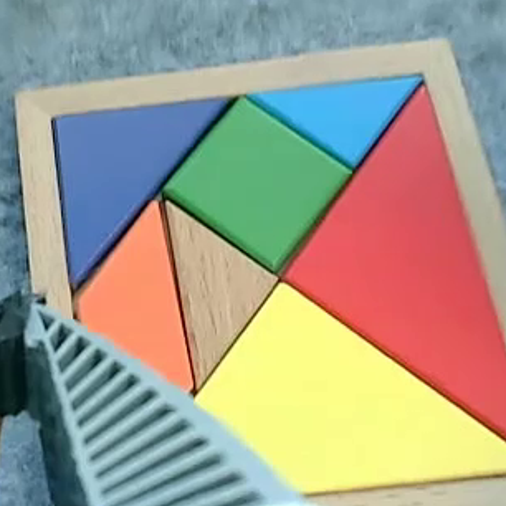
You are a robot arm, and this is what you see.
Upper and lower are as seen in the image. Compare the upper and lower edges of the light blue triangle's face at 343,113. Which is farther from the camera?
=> upper
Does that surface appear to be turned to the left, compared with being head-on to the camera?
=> no
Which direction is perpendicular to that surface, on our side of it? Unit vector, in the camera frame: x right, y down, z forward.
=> (0.16, -0.30, -0.94)
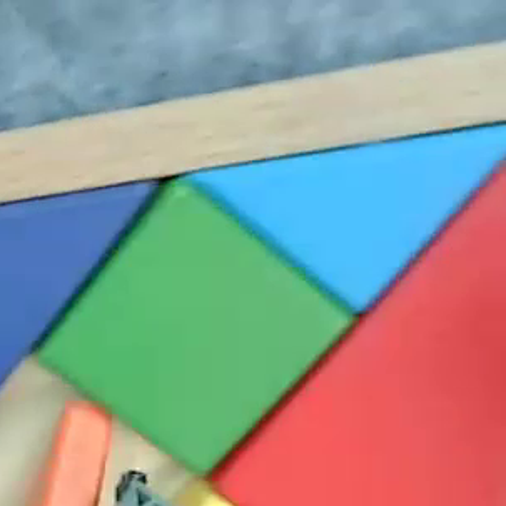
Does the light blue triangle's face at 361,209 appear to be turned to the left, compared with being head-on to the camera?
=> no
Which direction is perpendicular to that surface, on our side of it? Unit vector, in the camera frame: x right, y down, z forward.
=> (0.30, 0.14, -0.94)
